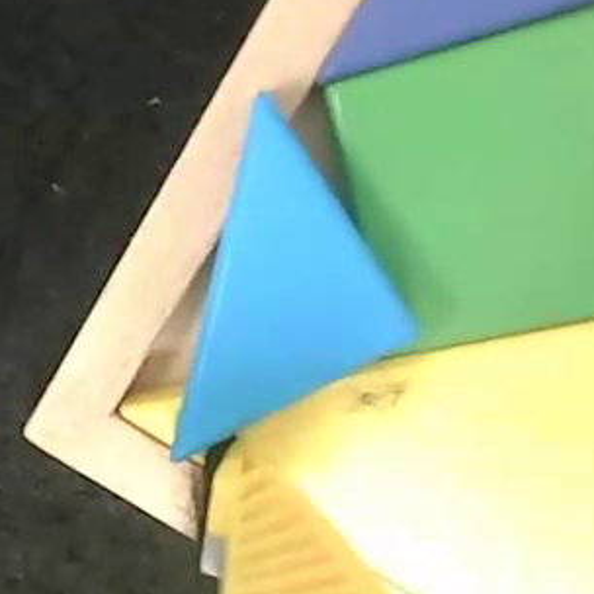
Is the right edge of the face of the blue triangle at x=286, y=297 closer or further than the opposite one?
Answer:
further
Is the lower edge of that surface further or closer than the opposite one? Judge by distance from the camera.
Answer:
further
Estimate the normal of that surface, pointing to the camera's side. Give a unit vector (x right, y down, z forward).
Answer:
(0.17, 0.24, -0.96)
